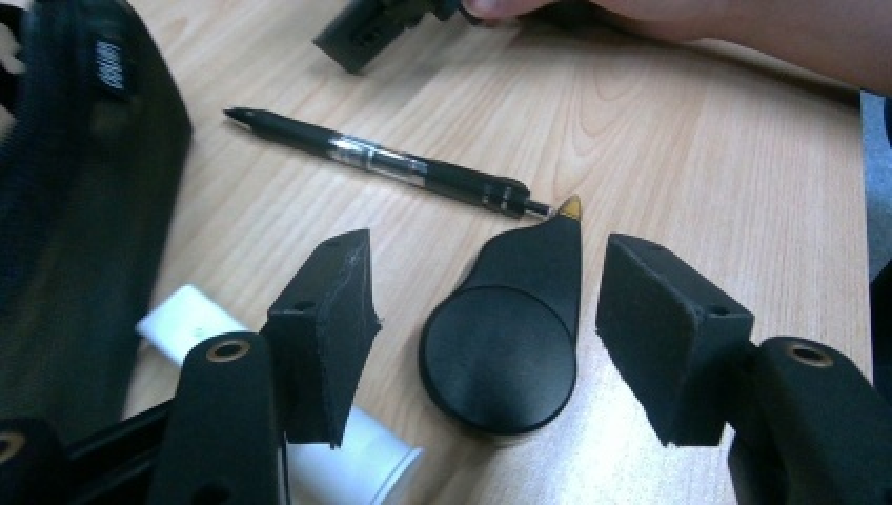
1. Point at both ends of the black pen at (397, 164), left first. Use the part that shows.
(225, 113) and (552, 211)
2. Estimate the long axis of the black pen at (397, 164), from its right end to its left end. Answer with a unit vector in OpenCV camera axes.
[-0.95, -0.30, 0.09]
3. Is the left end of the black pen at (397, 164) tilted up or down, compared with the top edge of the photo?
Up
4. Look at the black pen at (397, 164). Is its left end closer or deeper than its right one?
Deeper
